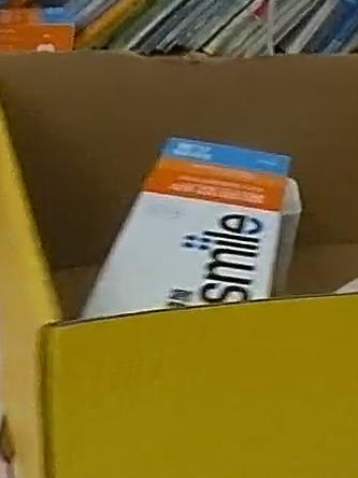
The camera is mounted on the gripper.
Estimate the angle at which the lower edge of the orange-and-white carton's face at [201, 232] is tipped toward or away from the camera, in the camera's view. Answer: toward by 61 deg
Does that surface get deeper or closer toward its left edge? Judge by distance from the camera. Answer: closer
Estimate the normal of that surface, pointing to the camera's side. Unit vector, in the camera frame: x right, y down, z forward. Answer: x=0.10, y=-0.86, z=-0.49
